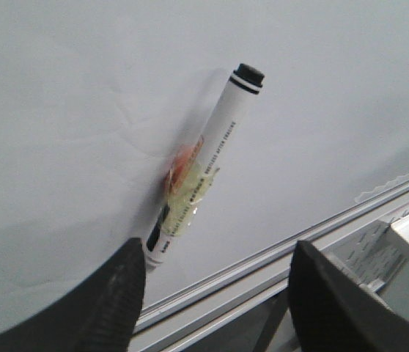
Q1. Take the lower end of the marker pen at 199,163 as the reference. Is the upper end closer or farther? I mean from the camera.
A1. closer

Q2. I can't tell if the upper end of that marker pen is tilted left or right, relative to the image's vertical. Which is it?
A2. right

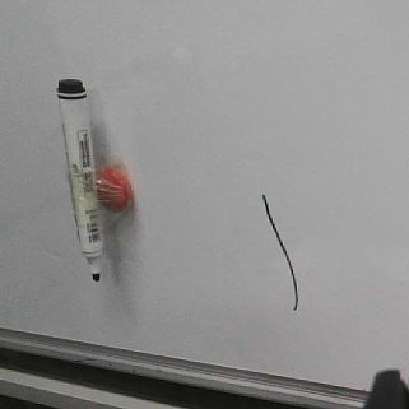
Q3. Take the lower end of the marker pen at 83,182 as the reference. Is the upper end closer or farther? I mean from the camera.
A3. closer

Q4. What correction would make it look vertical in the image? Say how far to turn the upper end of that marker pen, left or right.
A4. turn it 8° right

